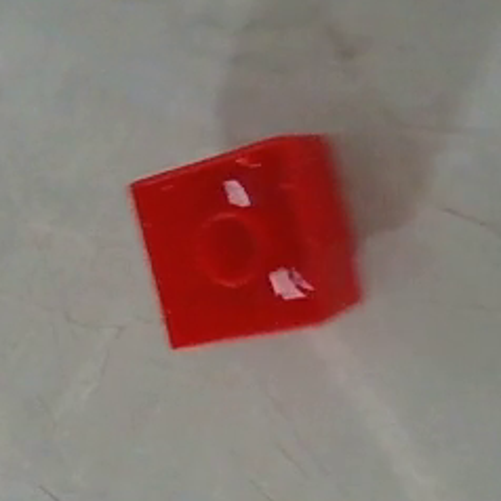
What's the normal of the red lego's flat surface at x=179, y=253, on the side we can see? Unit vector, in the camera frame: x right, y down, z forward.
[-0.43, 0.10, -0.90]
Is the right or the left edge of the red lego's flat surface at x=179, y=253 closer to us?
Right.
